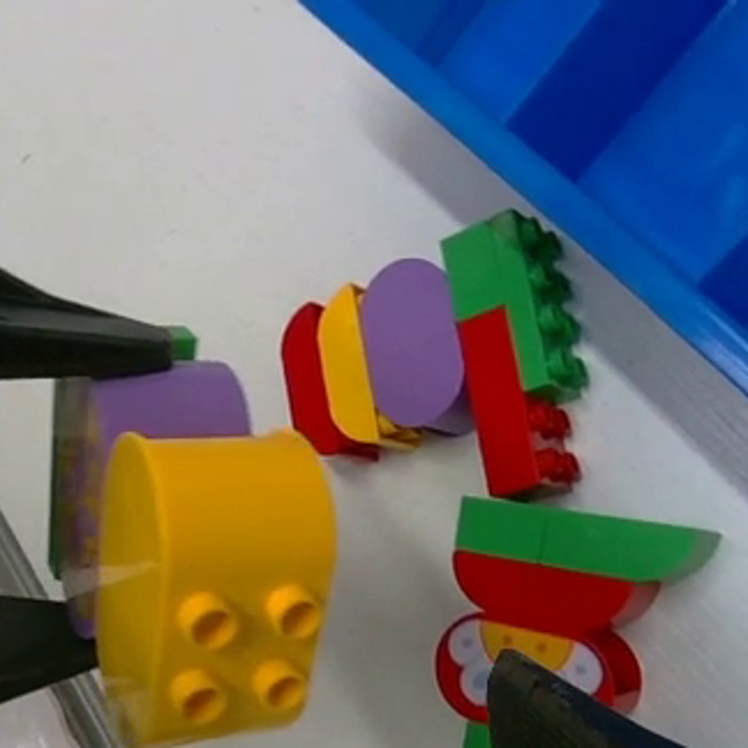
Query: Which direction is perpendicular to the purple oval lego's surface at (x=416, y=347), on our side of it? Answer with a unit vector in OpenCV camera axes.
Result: [-0.52, -0.19, -0.83]
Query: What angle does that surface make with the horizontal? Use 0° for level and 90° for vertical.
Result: 1°
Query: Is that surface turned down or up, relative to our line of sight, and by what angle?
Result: Up by 14°
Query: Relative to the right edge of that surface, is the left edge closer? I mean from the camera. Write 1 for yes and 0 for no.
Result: 0
